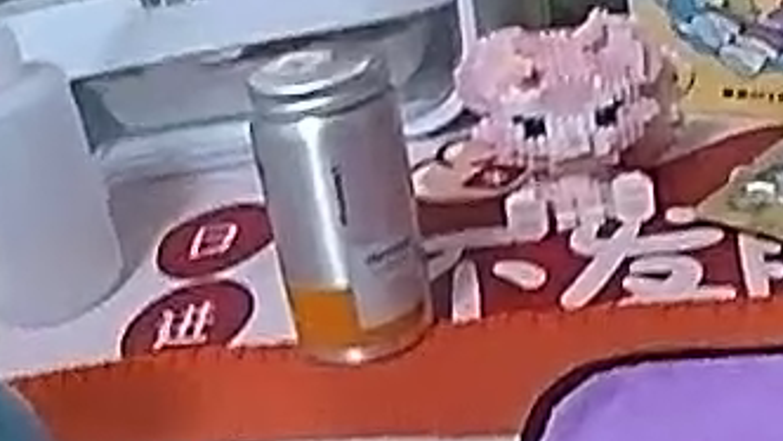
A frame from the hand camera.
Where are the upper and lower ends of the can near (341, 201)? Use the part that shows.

(313, 43) and (372, 360)

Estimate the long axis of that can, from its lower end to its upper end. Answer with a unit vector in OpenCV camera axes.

x=-0.17, y=-0.91, z=-0.37

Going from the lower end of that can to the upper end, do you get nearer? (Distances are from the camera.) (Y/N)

Y

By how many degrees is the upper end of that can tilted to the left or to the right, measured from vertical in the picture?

left by 11°

